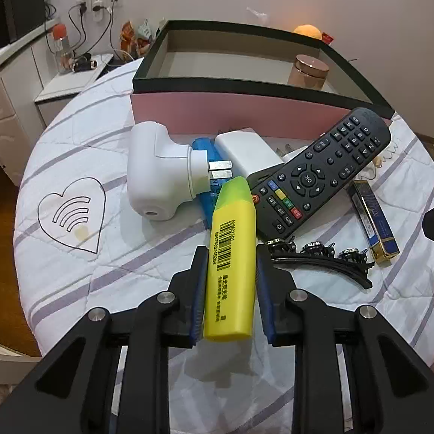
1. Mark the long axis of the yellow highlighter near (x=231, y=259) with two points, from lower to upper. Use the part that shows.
(x=227, y=341) and (x=235, y=176)
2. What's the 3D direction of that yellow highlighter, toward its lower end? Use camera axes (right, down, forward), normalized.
(-0.08, 0.79, -0.61)
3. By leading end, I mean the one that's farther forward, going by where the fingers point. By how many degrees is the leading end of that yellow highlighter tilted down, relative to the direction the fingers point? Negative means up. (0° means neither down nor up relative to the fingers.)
-31
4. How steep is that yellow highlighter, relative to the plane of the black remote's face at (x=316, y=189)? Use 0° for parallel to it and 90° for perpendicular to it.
25°.
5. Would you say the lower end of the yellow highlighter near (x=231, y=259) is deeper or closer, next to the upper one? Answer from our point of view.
Closer.
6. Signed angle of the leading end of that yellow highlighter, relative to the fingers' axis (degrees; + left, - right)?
-4
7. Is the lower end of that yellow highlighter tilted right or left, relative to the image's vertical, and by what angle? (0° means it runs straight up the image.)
3° left.
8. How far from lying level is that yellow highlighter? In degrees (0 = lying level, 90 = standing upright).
8°.
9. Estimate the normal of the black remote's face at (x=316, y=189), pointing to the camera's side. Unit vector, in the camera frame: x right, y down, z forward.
(-0.24, -0.22, -0.94)
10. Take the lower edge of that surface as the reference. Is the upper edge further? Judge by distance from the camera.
Yes.
